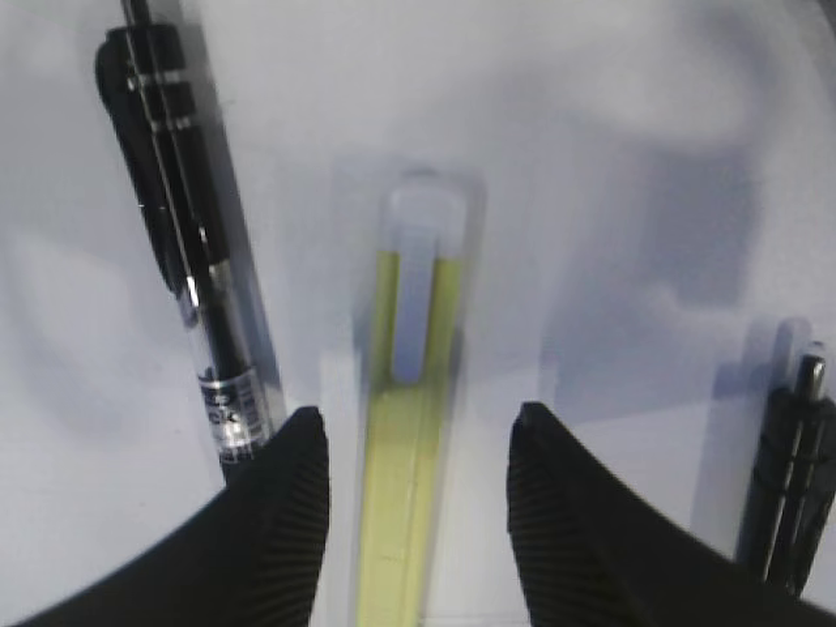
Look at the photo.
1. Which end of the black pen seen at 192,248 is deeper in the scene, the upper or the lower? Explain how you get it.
Ends: lower 252,471; upper 123,0
Axis, upper to lower (right, down, forward): [0.14, 0.92, 0.37]
Result: the lower end
